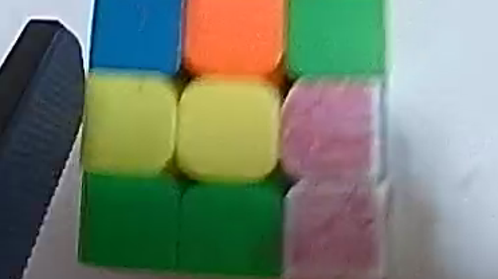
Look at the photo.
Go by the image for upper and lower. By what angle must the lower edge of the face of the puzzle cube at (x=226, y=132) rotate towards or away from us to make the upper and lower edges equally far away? Turn it 4 degrees away from us
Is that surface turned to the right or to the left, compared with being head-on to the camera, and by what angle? 7 degrees to the left
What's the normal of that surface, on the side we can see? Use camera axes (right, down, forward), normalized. [-0.10, -0.05, -0.99]
